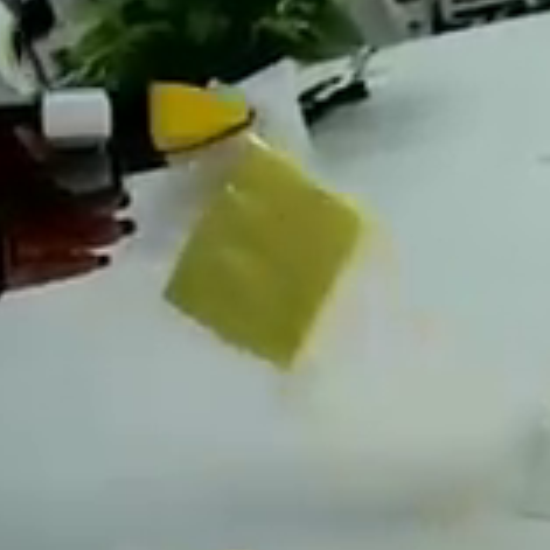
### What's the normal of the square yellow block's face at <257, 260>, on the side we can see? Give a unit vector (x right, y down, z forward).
(-0.21, 0.02, -0.98)

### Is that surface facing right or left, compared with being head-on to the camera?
left

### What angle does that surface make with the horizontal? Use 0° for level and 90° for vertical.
63 degrees

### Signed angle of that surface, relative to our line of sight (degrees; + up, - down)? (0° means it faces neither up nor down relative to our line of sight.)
0

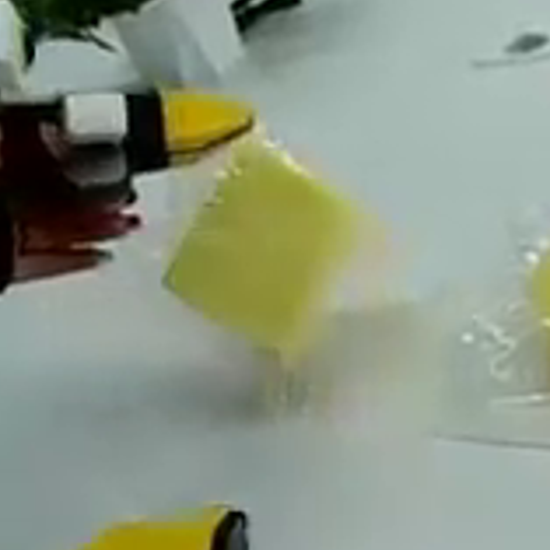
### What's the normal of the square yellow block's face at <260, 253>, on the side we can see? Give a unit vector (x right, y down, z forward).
(-0.10, 0.01, -0.99)

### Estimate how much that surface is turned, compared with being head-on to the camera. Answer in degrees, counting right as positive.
-7

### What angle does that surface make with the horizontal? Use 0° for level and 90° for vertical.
57 degrees

